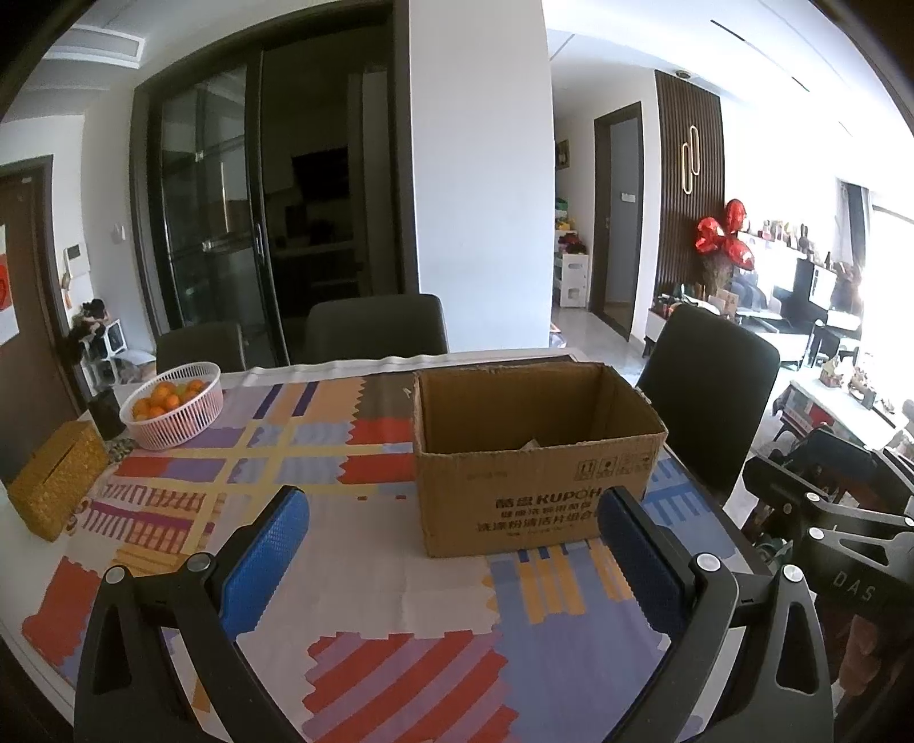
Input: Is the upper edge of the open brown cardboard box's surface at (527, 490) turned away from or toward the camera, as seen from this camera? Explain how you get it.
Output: Normal (right, down, forward): x=0.07, y=0.46, z=-0.88
Result: Toward the camera.
